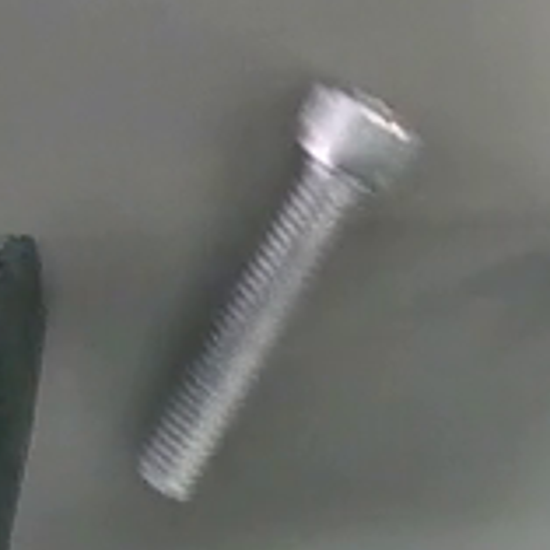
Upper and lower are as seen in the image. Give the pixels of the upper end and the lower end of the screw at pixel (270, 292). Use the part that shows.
(379, 102) and (157, 490)
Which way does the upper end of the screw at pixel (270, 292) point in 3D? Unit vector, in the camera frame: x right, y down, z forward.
(0.49, -0.86, -0.17)
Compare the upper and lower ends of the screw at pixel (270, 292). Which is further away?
The lower end.
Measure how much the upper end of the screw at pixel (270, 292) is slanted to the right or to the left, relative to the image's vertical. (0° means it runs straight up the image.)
To the right by 30°.
